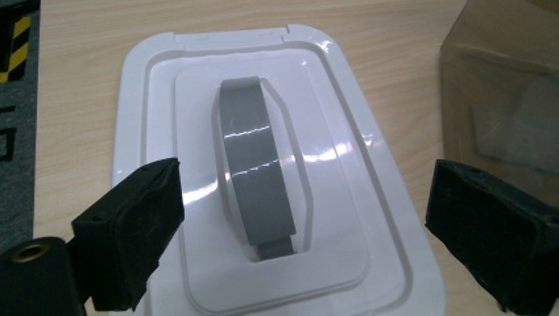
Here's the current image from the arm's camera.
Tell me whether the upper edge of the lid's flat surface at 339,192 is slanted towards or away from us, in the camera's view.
away from us

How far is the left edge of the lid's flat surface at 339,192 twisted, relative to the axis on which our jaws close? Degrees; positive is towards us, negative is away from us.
3

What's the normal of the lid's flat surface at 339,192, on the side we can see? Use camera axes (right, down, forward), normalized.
(0.05, -0.49, -0.87)

